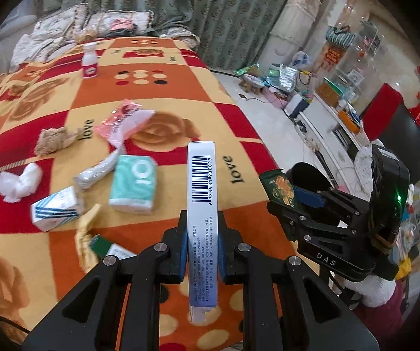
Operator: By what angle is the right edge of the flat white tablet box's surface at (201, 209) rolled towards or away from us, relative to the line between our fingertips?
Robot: 2 deg towards
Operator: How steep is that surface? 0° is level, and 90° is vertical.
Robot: 23 deg
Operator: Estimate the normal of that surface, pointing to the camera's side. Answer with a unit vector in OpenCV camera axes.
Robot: x=0.03, y=-0.30, z=-0.95
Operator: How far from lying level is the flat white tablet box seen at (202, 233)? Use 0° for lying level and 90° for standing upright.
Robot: 16 deg
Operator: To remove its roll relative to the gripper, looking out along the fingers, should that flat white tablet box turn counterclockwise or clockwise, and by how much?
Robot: Turn it 1 deg CW
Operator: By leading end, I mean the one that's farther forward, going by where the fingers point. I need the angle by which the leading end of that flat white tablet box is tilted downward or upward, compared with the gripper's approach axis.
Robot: 58 deg up
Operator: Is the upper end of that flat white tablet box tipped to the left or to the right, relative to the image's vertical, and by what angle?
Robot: 1 deg left
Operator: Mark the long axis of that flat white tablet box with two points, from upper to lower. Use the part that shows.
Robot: (201, 141) and (204, 323)
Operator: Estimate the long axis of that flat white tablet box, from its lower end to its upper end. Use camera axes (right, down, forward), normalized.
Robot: x=-0.03, y=-0.96, z=0.29
